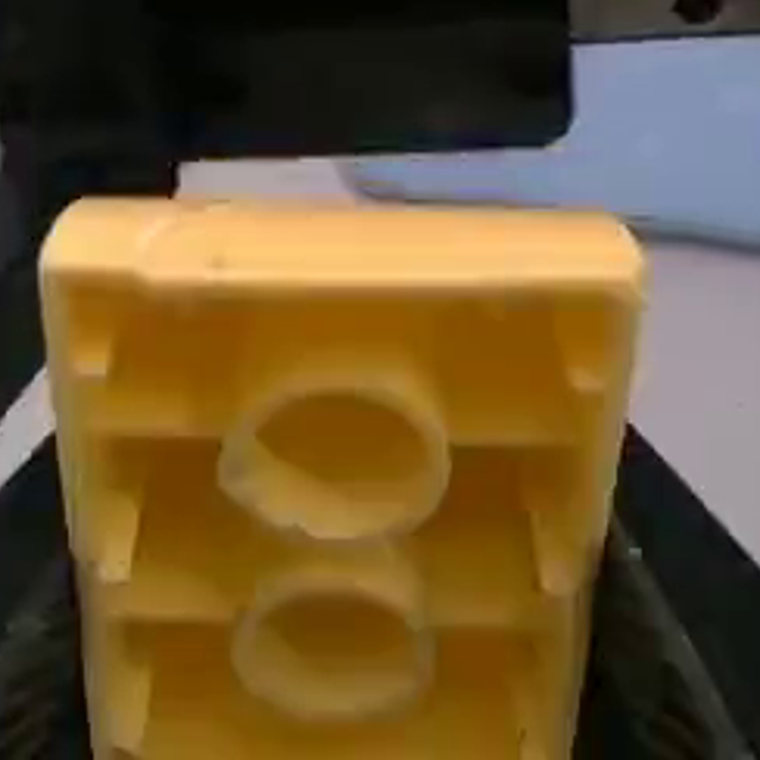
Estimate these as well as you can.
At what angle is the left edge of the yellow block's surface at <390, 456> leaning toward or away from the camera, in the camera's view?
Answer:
Toward the camera by 3°
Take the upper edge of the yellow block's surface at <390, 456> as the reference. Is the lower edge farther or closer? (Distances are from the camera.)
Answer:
Farther
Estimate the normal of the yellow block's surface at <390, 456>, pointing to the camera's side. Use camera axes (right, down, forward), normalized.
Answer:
(0.04, 0.62, -0.78)
